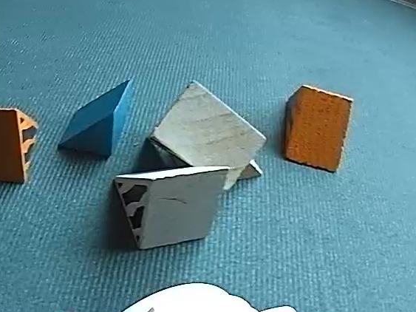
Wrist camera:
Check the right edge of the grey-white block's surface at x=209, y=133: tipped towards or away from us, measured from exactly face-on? Away
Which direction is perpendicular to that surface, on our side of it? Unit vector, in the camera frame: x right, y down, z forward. (0.18, -0.02, -0.98)
